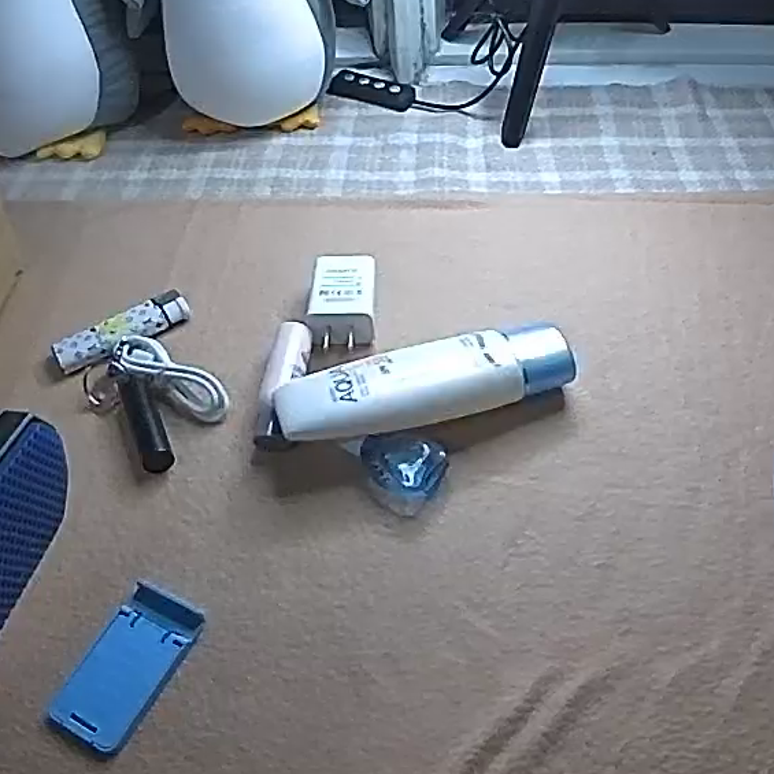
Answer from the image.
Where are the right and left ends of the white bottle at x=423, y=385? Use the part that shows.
x=572, y=348 and x=274, y=417
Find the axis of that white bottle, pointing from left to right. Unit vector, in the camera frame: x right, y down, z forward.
(0.96, -0.22, 0.15)
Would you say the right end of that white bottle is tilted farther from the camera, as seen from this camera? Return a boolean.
True
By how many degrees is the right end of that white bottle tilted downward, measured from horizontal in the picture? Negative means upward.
-13
